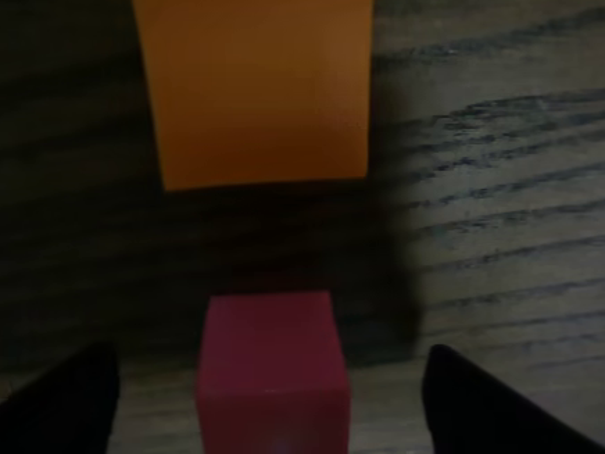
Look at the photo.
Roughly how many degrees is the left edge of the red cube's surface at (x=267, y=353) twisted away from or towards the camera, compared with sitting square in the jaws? 4° away
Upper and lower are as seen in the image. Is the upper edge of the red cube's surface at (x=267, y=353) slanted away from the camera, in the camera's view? yes
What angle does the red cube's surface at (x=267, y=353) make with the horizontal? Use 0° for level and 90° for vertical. 87°
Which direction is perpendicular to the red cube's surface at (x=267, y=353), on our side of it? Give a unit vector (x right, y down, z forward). [-0.04, -0.91, -0.42]
